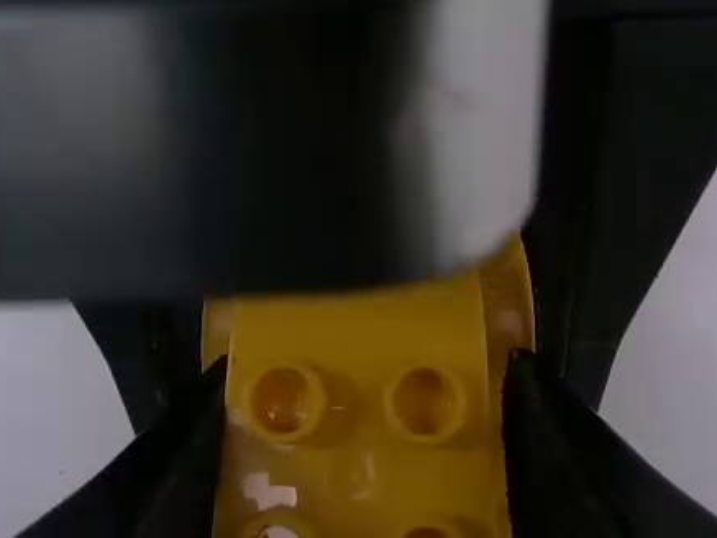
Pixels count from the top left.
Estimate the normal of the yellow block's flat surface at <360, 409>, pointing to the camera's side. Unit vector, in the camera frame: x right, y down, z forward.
(-0.08, -0.17, -0.98)

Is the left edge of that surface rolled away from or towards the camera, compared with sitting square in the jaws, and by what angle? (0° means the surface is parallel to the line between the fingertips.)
Away from the camera by 2 degrees

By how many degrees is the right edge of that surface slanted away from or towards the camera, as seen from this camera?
Towards the camera by 4 degrees

